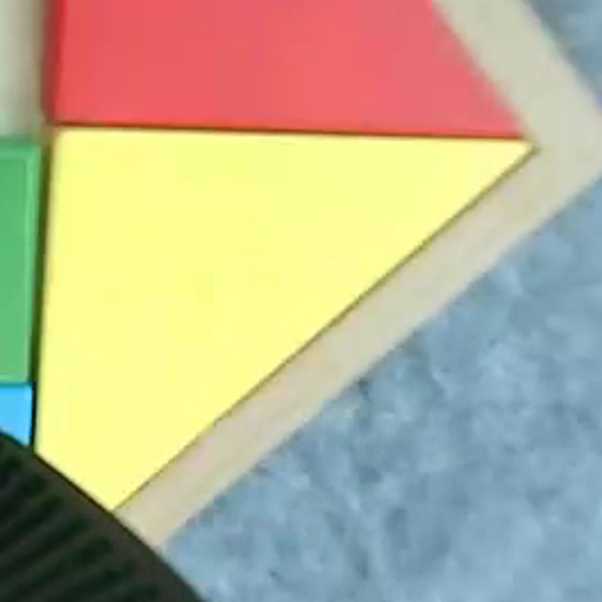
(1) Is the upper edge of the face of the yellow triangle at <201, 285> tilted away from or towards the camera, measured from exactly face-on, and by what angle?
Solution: Towards by 19 degrees
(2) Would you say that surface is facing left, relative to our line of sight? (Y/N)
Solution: N
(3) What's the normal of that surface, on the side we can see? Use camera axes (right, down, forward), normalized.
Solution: x=0.36, y=0.32, z=-0.88
